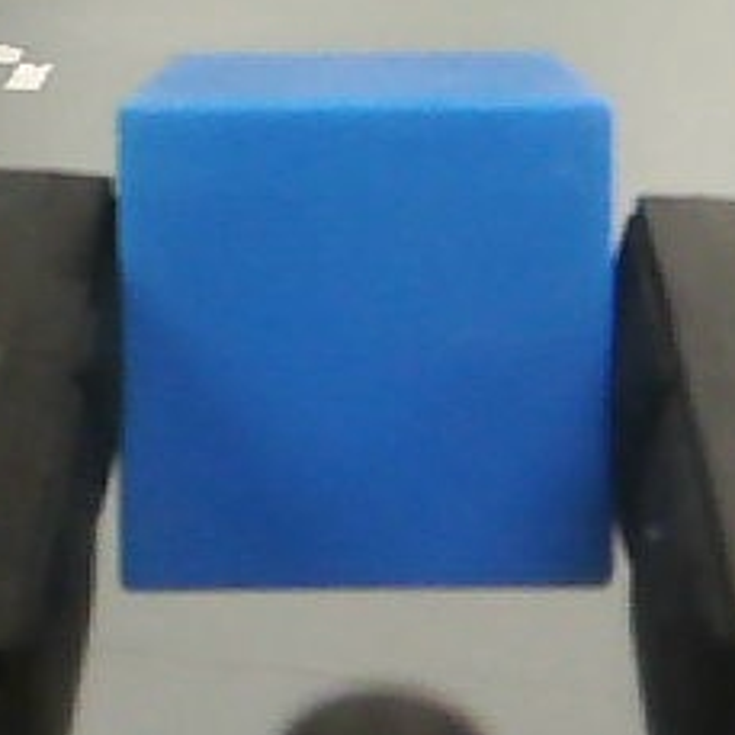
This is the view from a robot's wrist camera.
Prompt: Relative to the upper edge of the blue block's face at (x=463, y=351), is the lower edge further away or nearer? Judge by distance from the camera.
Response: further away

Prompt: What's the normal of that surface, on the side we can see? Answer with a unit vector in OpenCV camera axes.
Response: [0.01, 0.48, -0.88]

